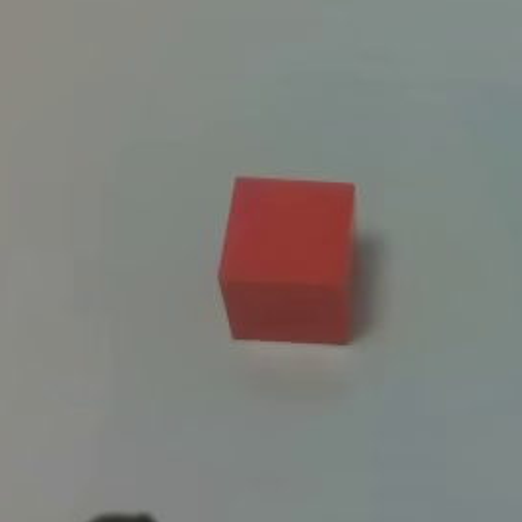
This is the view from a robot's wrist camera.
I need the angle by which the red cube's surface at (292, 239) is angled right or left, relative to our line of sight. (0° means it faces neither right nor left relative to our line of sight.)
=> left by 4 deg
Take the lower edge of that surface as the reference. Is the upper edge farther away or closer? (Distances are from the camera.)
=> farther away
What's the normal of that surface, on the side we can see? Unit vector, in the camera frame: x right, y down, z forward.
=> [-0.08, -0.57, -0.82]
